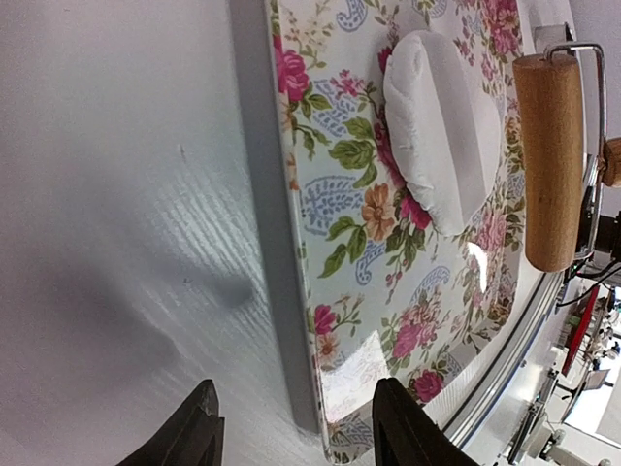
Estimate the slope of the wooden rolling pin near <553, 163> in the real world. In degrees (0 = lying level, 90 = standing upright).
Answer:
1 degree
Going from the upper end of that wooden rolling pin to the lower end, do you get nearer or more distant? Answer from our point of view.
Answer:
more distant
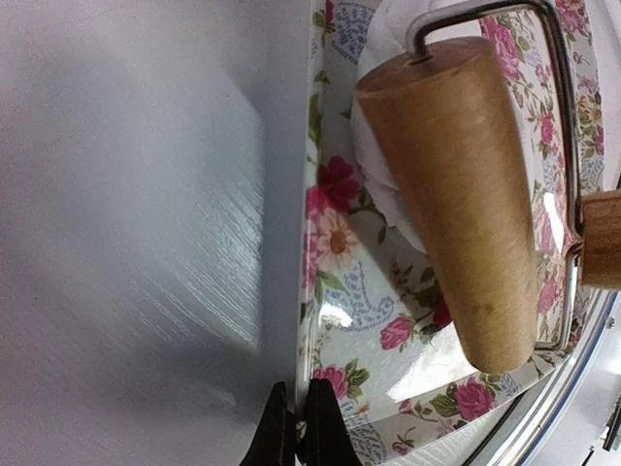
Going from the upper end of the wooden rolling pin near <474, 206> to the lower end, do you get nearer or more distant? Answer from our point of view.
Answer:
more distant
